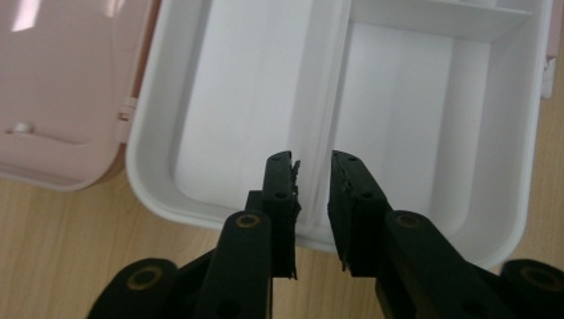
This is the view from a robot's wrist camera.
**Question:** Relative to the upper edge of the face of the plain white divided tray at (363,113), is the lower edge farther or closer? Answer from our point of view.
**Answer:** Closer

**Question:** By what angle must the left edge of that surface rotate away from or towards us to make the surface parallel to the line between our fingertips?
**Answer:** Turn it towards us by 2 degrees

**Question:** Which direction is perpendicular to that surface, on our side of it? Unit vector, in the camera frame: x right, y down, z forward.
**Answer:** (-0.04, -0.07, -1.00)

